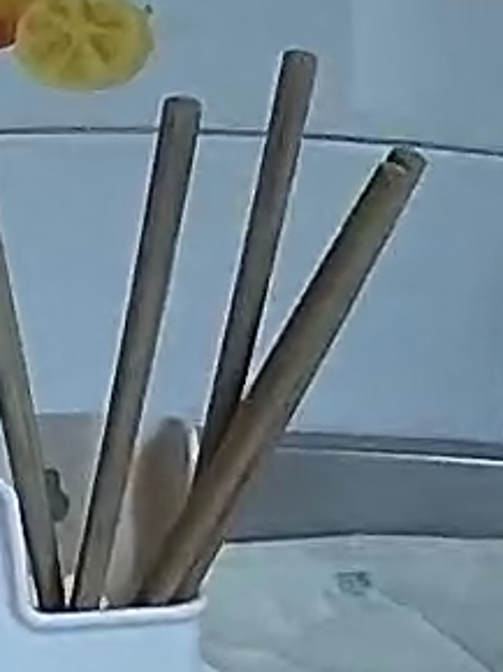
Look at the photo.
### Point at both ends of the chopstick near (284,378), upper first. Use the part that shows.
(410,149) and (155,608)

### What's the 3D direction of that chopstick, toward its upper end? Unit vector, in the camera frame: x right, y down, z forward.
[0.43, -0.81, -0.41]

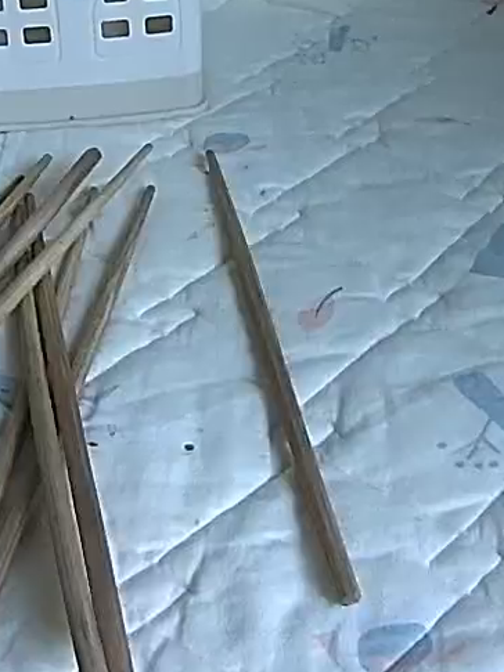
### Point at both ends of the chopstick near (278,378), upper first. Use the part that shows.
(206,149) and (347,605)

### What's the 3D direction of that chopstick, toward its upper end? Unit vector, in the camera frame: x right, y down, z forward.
[-0.21, -0.71, 0.67]

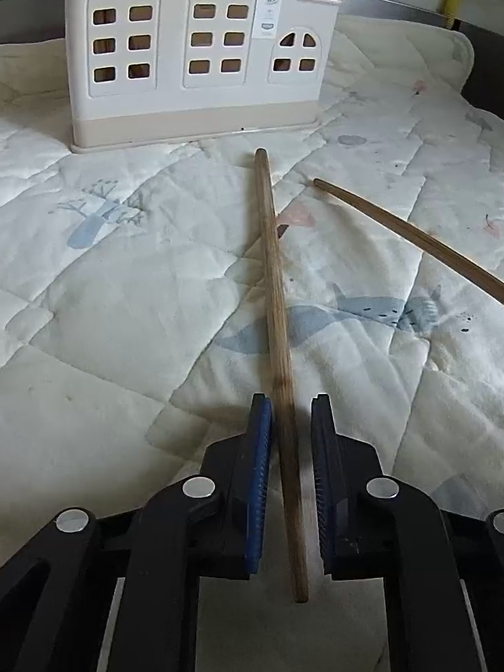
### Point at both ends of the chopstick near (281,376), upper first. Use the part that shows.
(263,148) and (303,602)

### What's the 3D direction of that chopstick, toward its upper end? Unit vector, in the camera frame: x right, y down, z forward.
[-0.03, -0.78, 0.62]

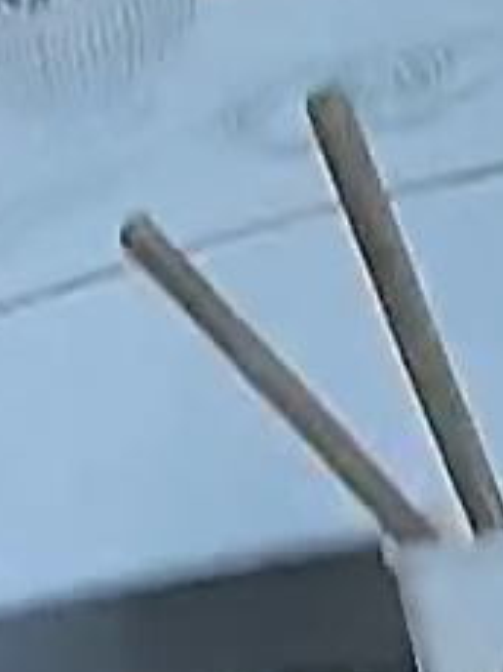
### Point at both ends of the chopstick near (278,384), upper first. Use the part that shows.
(126,221) and (430,550)

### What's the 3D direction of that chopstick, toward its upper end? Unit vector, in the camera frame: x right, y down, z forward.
[-0.67, -0.74, -0.08]

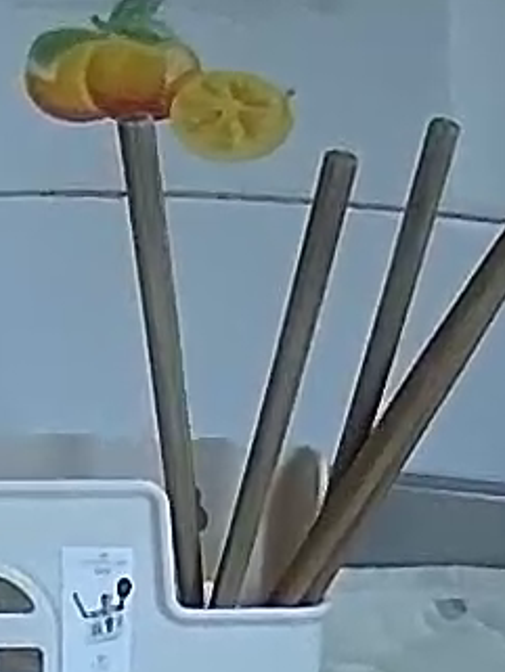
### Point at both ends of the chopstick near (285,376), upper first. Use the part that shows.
(343,150) and (224,605)

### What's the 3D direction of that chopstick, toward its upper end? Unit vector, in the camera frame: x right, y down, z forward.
[0.20, -0.82, -0.53]

